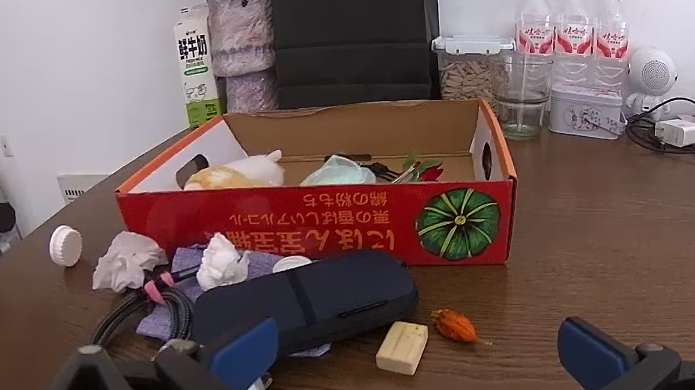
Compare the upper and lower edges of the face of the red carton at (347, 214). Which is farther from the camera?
lower
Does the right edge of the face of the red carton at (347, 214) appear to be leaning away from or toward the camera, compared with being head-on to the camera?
toward
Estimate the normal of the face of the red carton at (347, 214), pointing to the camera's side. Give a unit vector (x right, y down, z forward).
x=-0.17, y=0.49, z=-0.86
